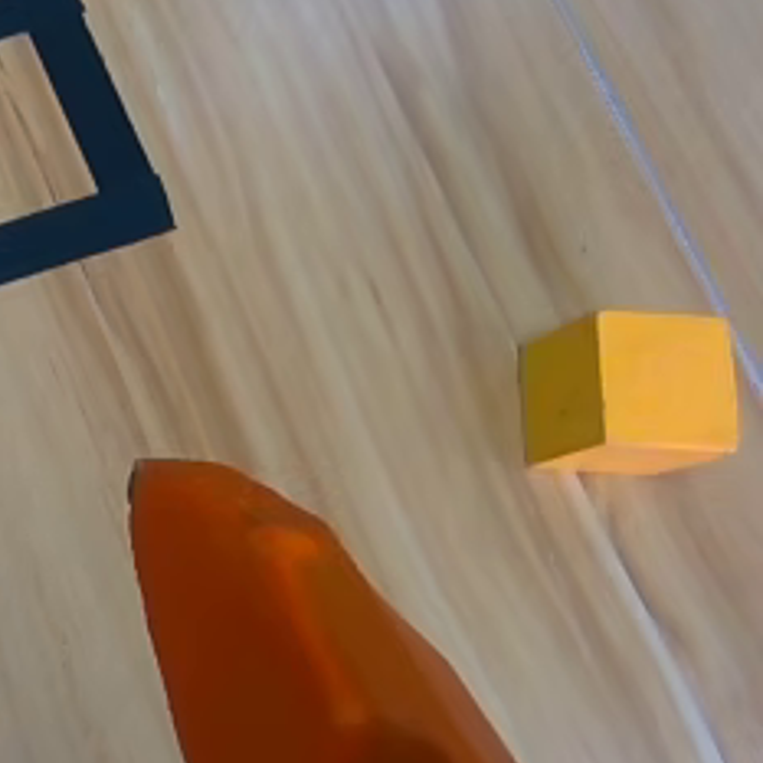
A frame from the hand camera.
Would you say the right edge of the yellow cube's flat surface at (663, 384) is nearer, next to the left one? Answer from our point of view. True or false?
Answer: false
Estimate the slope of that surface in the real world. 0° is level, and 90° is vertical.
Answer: 2 degrees
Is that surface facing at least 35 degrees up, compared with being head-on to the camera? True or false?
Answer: false
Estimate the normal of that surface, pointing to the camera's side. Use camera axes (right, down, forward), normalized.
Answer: x=0.43, y=-0.21, z=-0.88
